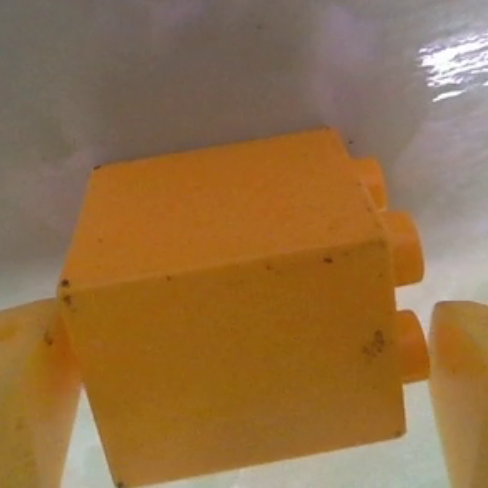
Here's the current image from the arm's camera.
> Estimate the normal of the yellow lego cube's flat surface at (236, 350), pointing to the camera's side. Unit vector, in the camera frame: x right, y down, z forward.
x=0.07, y=0.51, z=-0.86
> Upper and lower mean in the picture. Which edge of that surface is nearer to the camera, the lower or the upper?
Upper.
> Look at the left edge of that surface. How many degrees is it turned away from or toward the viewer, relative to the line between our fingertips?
Toward by 5 degrees.
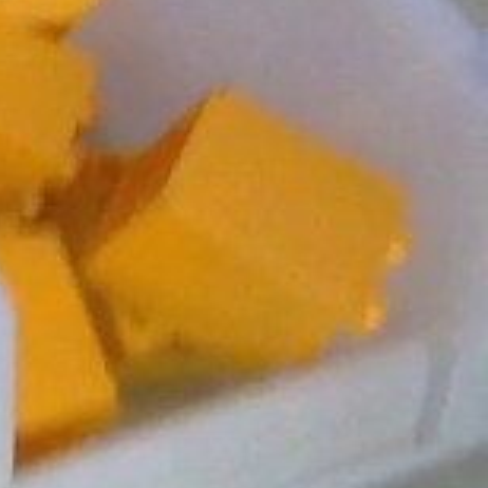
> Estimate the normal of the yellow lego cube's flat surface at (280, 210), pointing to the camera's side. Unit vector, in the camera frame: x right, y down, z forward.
x=0.51, y=-0.41, z=-0.76
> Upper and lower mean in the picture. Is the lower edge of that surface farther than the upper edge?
No.
